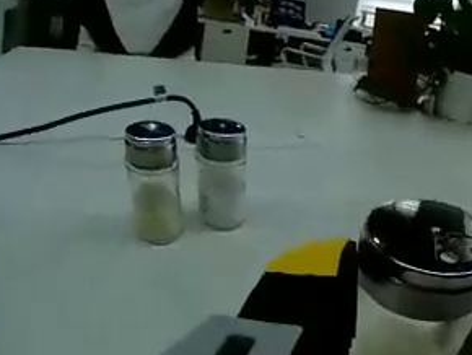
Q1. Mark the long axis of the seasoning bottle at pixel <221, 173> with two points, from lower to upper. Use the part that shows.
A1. <223, 228> and <223, 118>

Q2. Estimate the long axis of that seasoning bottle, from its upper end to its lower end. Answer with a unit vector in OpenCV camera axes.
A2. [-0.04, 0.91, 0.42]

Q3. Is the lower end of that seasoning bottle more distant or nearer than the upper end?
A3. More distant.

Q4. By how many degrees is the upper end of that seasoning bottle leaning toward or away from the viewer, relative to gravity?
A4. 3 degrees away from the viewer.

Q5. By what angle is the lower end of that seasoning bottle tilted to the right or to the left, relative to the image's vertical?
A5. 0 degrees.

